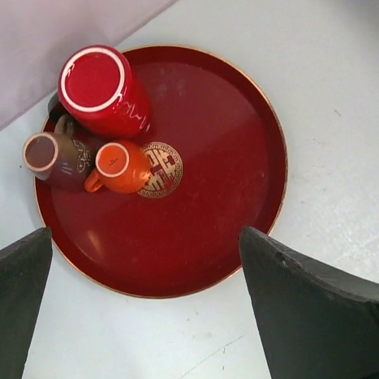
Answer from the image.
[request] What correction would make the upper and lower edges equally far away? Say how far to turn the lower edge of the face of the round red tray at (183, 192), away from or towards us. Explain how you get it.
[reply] Normal (right, down, forward): (-0.08, -0.11, -0.99)
Result: Turn it away from us by 6 deg
